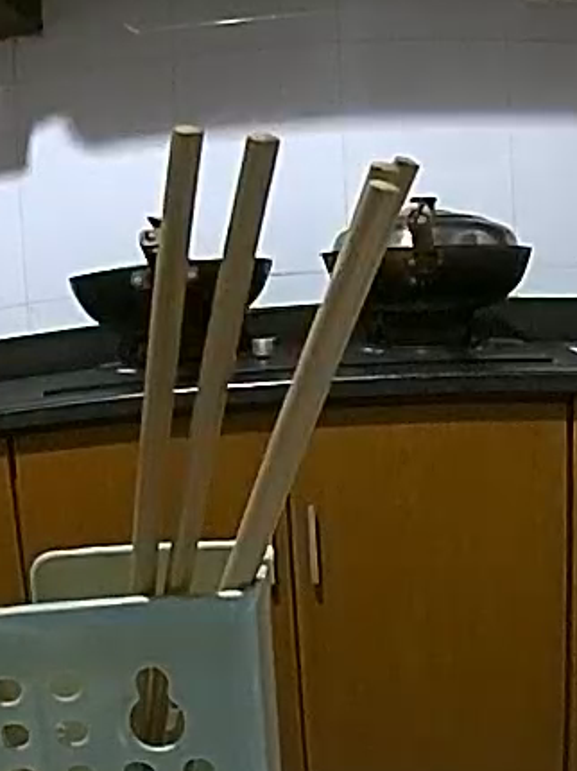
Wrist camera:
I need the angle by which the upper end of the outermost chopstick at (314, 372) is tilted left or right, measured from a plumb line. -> 22° right
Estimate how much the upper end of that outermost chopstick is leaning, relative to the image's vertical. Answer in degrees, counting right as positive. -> 21
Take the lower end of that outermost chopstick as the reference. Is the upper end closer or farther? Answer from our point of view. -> Closer
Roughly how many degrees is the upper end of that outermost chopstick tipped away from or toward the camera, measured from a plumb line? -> 19° toward
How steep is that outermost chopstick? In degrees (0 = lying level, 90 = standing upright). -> 62°
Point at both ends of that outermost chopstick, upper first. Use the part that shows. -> (400, 156) and (235, 592)
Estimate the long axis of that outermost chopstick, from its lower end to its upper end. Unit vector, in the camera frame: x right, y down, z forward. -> [0.30, -0.88, -0.36]
